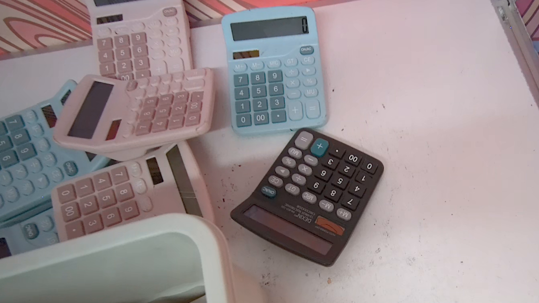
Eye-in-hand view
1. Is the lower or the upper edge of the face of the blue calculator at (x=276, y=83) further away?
The upper edge
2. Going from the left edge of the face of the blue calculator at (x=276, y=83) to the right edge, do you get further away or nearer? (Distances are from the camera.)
Nearer
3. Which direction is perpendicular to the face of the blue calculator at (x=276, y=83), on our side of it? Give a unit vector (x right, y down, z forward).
[-0.31, -0.41, -0.86]
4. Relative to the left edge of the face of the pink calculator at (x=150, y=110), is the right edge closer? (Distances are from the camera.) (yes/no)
Yes
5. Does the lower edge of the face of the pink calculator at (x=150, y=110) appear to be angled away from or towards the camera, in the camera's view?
Towards
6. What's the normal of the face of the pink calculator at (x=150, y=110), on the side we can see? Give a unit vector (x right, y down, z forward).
[-0.30, -0.72, -0.63]
